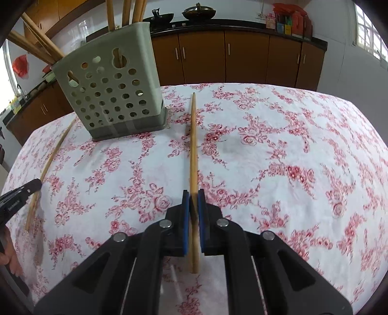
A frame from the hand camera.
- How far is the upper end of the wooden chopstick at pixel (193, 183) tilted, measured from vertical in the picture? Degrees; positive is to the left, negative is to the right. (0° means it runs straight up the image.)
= 0
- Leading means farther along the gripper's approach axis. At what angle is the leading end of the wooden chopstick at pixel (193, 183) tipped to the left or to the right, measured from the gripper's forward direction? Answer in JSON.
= {"direction": "none", "degrees": 0}
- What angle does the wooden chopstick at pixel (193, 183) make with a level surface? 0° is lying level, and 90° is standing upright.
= 1°
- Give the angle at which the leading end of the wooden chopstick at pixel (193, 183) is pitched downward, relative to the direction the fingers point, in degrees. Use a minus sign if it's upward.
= -36
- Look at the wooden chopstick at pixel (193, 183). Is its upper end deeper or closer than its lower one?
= deeper
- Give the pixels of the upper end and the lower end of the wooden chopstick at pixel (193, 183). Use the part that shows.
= (193, 92) and (194, 273)
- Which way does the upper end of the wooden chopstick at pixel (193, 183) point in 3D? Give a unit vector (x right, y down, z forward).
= (-0.01, -0.78, 0.63)
